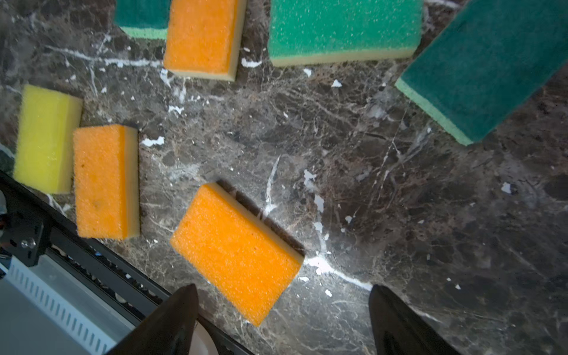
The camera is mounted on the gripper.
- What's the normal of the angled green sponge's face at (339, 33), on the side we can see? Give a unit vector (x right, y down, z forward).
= (-0.23, 0.03, -0.97)
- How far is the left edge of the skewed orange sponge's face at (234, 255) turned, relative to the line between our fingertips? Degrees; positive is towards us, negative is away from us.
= -14
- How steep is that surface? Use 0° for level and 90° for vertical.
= 1 degree
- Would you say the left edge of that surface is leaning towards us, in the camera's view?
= No
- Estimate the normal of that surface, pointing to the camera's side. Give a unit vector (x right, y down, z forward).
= (-0.22, -0.02, -0.97)
